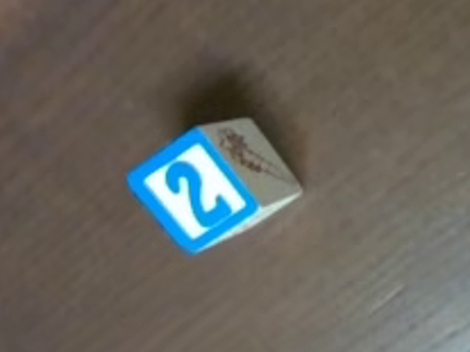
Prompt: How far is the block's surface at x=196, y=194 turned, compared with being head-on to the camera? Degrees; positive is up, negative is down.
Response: -15

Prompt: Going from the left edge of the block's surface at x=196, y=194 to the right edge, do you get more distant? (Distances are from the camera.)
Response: No

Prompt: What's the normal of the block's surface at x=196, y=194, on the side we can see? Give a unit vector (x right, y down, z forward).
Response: (-0.45, 0.20, -0.87)

